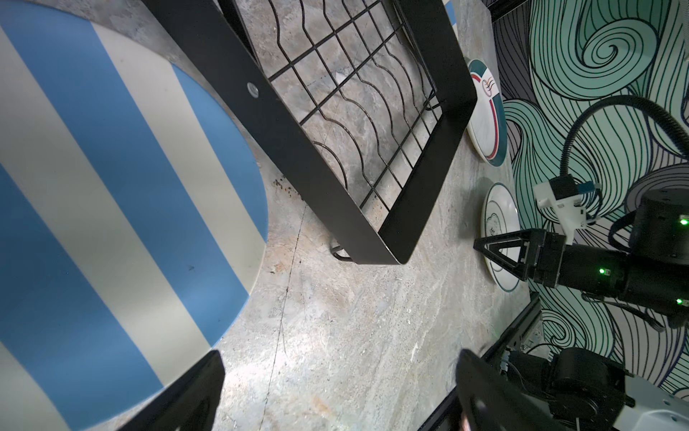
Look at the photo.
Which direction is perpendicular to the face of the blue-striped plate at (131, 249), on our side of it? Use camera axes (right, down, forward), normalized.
[0.62, -0.12, -0.77]
